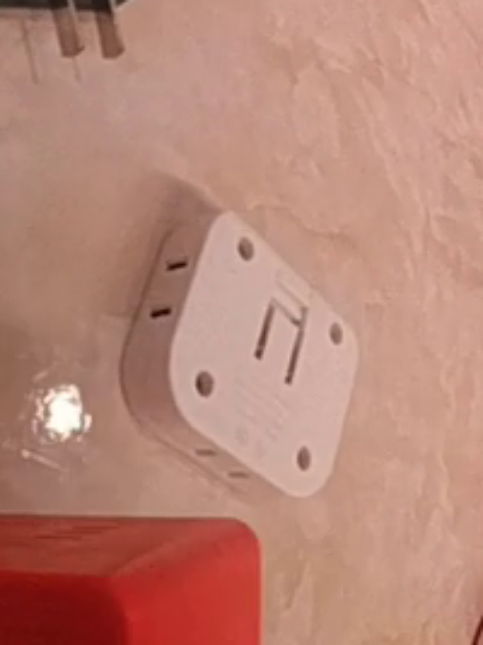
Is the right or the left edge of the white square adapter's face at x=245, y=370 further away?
Right
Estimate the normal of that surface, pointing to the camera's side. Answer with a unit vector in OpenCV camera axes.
[0.75, -0.12, -0.65]
